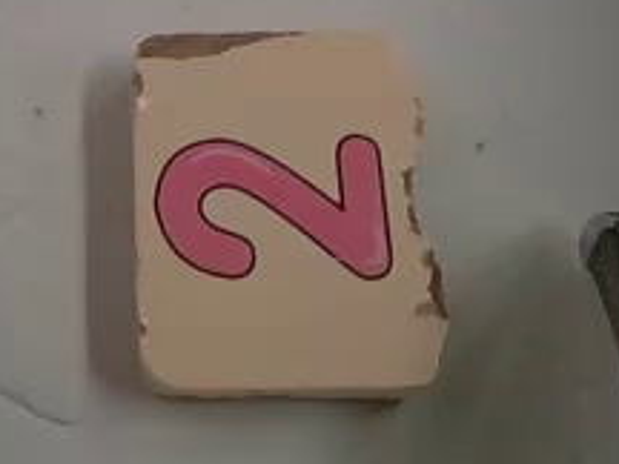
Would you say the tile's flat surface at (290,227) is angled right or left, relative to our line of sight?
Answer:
right
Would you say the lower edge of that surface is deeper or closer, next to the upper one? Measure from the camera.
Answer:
closer
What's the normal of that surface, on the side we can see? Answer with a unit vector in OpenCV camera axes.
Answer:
(0.17, -0.28, -0.94)
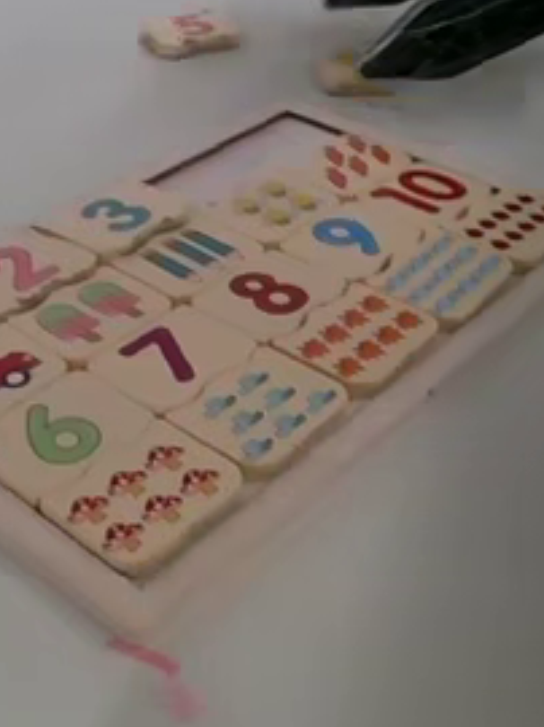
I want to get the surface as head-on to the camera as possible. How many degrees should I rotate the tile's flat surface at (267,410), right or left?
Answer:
turn it left by 3°
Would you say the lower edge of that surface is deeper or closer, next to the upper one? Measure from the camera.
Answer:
closer
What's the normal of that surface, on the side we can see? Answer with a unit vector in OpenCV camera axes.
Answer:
(0.04, -0.78, -0.62)
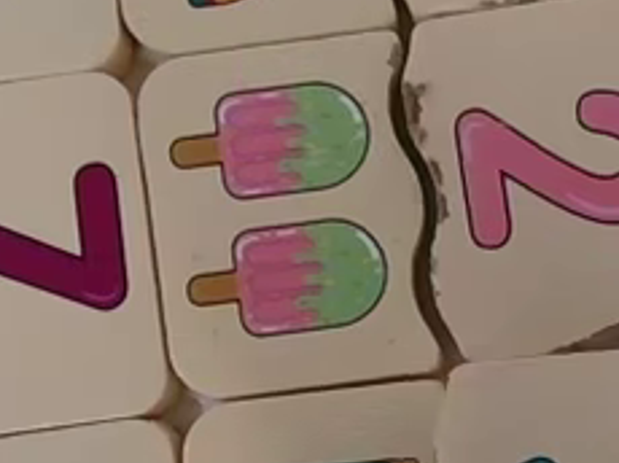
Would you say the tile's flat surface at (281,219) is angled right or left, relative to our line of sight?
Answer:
left
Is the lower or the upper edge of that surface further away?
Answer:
upper
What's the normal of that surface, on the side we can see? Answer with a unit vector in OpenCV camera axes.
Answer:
(-0.16, -0.23, -0.96)
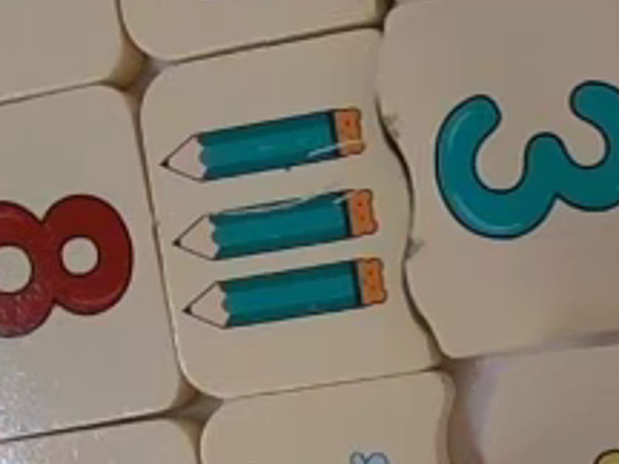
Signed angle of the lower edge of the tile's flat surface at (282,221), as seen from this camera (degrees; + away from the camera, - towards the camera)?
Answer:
-6
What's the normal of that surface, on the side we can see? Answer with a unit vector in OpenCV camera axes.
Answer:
(-0.31, -0.09, -0.95)
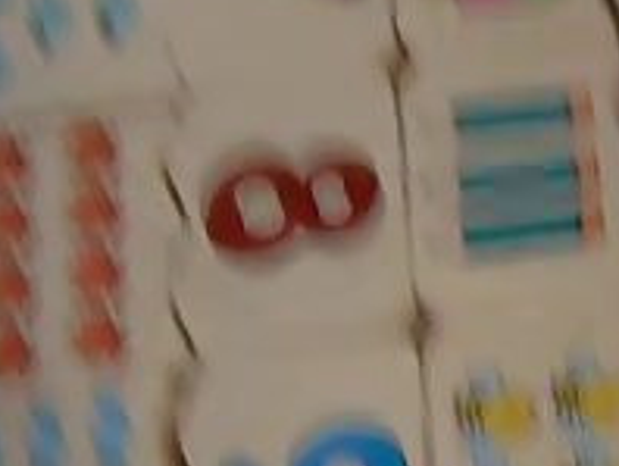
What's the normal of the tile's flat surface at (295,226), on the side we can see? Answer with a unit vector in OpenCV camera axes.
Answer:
(-0.38, -0.39, -0.84)
